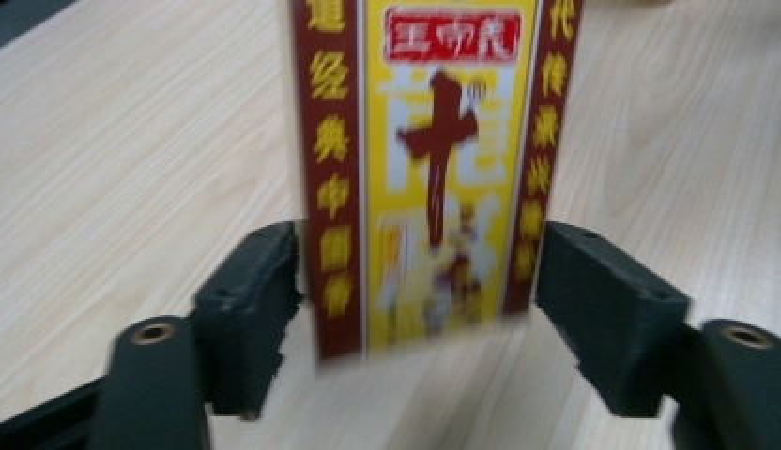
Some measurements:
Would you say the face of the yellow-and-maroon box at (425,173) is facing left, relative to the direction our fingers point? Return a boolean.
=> false
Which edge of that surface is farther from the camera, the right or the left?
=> right
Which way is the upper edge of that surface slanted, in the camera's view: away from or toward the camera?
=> toward
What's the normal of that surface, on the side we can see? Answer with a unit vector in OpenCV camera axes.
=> x=0.25, y=0.28, z=-0.93
